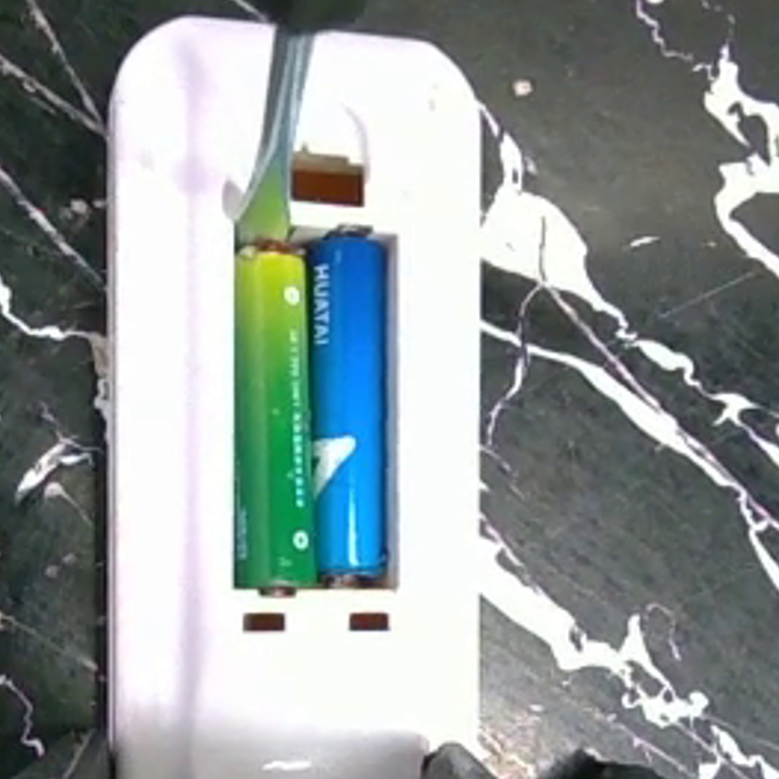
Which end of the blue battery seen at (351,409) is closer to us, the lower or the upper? the lower end
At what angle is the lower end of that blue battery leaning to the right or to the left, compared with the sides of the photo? to the left by 1°
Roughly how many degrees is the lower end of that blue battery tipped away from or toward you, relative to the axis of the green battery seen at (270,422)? toward me by 2°
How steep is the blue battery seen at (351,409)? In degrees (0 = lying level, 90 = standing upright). 1°
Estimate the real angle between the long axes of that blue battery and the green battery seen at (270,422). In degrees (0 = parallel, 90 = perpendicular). 4°
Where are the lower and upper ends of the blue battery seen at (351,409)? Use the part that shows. (348,579) and (354,232)
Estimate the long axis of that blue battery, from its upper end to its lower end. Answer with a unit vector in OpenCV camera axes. x=-0.01, y=0.98, z=-0.18
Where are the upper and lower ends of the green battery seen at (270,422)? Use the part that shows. (262,247) and (277,591)
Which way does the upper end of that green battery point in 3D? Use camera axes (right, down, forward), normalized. x=-0.05, y=-0.99, z=0.15
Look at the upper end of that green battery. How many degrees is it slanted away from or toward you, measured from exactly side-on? away from me by 8°
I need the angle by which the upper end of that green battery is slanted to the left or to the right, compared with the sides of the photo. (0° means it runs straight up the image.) to the left by 3°
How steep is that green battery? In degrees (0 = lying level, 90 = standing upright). 1°
